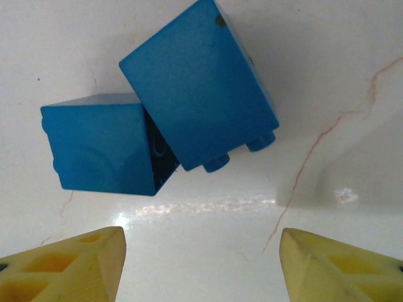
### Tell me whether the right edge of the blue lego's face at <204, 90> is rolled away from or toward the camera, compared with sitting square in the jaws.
toward

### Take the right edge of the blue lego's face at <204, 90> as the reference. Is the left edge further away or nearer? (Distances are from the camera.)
further away

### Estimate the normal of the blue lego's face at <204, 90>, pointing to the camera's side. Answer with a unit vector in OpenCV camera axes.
[-0.25, 0.36, -0.90]

